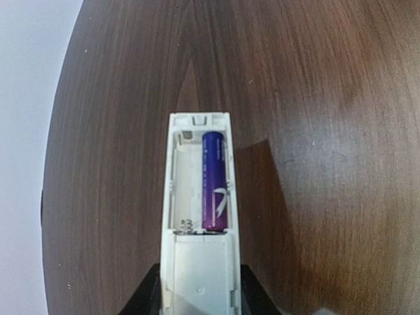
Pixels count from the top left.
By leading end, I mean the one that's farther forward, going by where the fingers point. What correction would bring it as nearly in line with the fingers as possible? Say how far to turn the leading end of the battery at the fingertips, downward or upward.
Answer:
Turn it 36° down.
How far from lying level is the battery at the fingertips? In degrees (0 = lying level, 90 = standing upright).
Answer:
14°.
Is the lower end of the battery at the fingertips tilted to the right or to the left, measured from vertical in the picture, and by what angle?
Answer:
1° right.
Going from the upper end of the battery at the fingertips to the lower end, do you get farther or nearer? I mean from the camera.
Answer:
Nearer.
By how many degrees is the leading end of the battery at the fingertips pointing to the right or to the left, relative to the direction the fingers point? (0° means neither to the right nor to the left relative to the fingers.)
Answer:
0°.
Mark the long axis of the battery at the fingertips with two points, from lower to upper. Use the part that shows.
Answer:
(215, 231) and (213, 132)
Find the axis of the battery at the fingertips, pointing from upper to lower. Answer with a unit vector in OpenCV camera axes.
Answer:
x=0.02, y=0.88, z=-0.48
